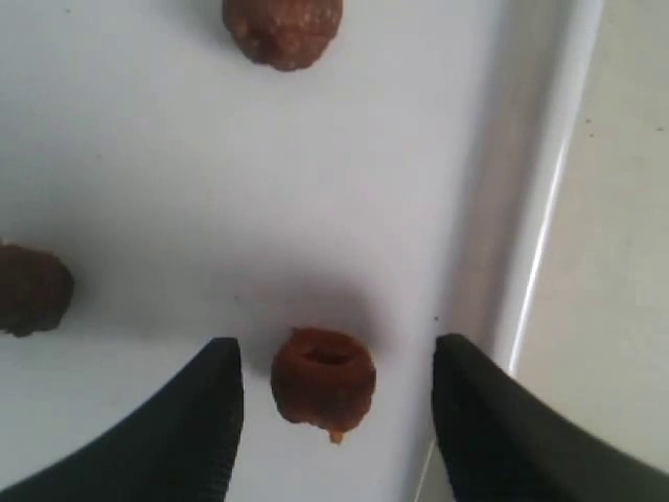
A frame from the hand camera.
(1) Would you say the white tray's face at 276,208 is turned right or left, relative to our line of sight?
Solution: Left.
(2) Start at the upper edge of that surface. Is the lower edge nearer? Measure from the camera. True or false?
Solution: False.
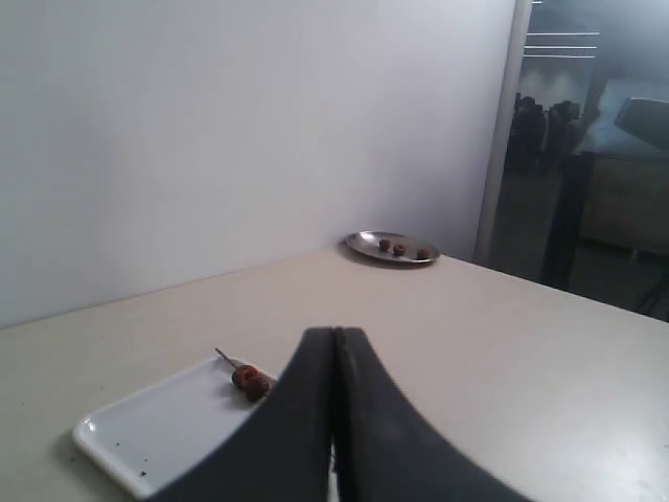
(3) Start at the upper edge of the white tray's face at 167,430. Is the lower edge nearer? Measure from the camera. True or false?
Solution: True.
